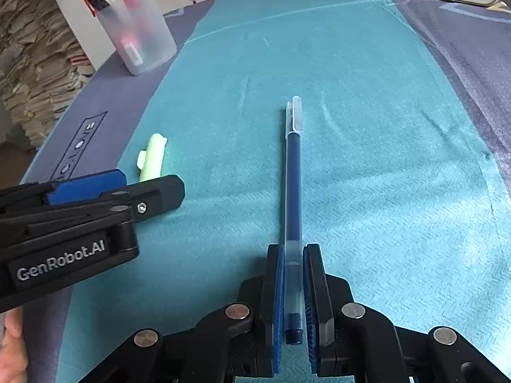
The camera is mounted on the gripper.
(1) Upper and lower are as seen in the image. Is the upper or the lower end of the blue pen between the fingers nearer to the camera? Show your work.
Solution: Ends: lower <294, 344>; upper <292, 96>
Axis, upper to lower (right, down, forward): x=-0.07, y=0.82, z=-0.57
Result: lower
